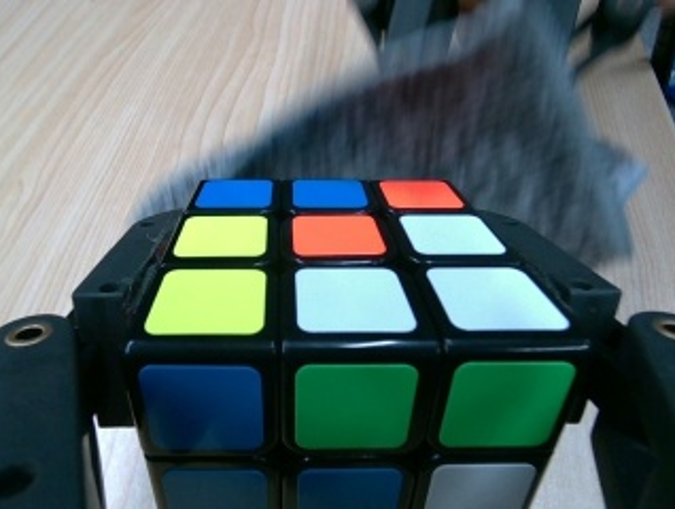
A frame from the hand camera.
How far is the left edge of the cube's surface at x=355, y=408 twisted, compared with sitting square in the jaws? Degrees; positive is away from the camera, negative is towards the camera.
0
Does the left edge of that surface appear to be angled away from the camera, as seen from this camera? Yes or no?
No
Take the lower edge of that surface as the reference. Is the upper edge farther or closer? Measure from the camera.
Closer
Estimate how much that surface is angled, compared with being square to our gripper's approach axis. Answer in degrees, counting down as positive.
7
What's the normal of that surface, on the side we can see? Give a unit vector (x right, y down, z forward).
x=0.09, y=0.41, z=-0.91
